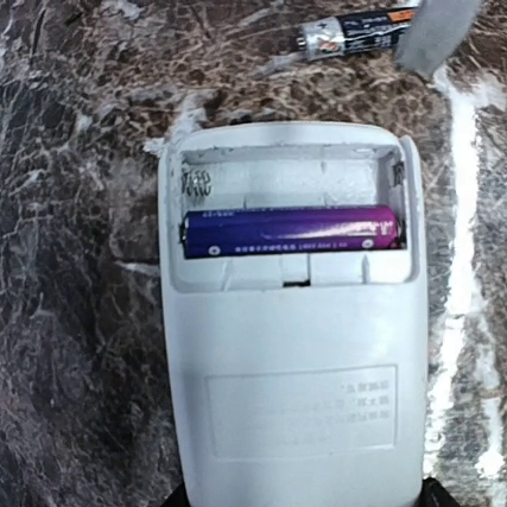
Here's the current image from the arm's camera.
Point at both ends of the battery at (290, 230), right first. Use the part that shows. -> (399, 228) and (182, 236)
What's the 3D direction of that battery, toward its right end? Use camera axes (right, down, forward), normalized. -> (1.00, -0.04, -0.03)
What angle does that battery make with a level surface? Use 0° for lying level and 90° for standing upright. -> 6 degrees.
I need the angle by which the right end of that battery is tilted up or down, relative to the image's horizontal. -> Up by 2 degrees.
